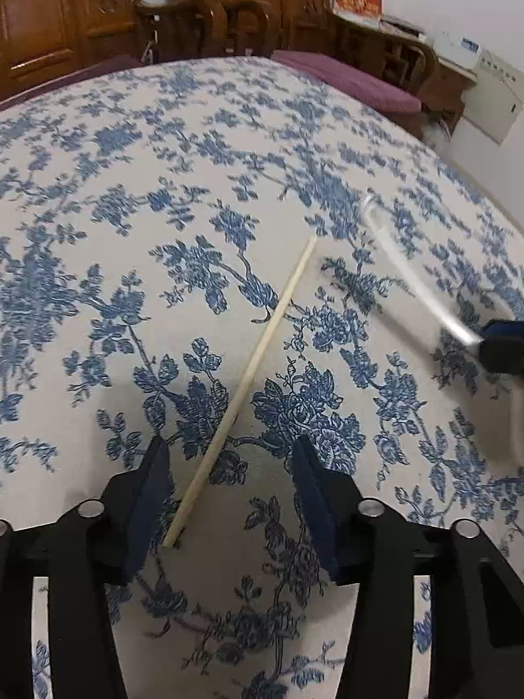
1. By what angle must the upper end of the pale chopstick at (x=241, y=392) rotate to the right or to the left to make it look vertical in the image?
turn it 25 deg left
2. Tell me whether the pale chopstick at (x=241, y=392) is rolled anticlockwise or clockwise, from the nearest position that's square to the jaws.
clockwise
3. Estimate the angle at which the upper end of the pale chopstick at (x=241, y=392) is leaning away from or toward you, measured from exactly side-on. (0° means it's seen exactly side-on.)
28 deg away
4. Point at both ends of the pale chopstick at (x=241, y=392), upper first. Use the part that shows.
(x=313, y=235) and (x=165, y=547)
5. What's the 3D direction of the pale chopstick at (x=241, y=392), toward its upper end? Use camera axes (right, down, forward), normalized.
(0.37, -0.79, 0.49)
